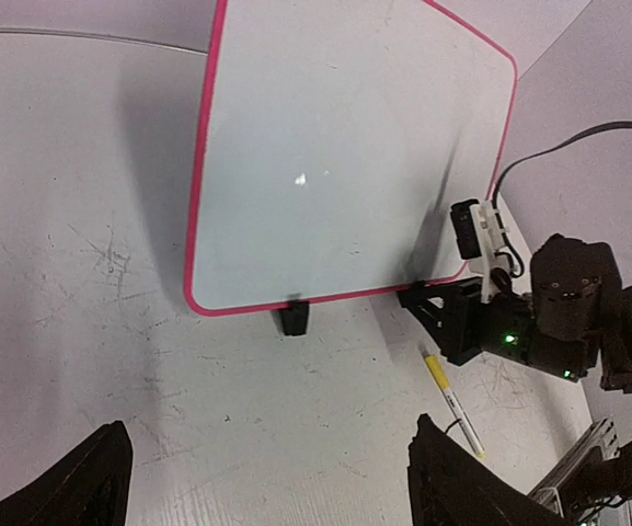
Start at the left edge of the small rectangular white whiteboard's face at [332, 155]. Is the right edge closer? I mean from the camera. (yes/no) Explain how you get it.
Normal (right, down, forward): (0.51, 0.45, -0.73)
Result: No
